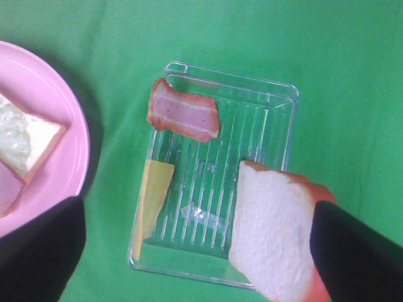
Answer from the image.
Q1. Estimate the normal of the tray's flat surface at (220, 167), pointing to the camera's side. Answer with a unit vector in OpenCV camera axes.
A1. [0.05, 0.00, -1.00]

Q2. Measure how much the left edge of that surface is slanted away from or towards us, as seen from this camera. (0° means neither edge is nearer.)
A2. Towards by 6°.

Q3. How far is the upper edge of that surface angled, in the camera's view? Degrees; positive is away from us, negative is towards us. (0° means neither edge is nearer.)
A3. -3

